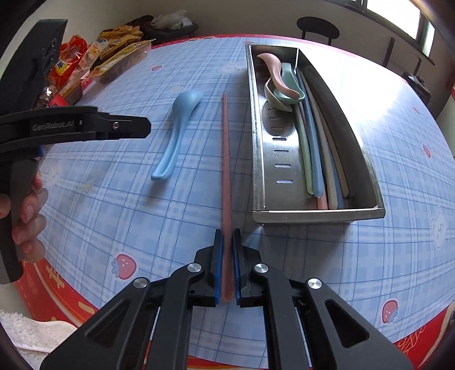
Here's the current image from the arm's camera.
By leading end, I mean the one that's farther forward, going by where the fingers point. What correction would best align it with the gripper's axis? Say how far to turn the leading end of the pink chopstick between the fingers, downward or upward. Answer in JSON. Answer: {"turn": "down", "degrees": 48}
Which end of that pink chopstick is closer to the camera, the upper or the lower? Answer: Lower
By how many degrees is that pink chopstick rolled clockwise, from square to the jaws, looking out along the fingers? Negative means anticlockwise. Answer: -1
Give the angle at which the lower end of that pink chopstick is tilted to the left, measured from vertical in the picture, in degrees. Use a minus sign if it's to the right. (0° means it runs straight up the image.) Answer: -1
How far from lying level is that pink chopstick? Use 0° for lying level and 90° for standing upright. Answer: 2 deg
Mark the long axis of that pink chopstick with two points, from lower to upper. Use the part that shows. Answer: column 228, row 301 and column 224, row 93
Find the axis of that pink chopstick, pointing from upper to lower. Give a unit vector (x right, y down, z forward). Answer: [0.02, 0.88, -0.48]
